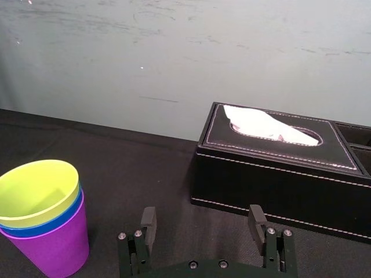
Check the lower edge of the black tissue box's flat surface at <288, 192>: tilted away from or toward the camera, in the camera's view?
away
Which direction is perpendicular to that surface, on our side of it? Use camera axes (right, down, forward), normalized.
x=-0.24, y=0.53, z=-0.81
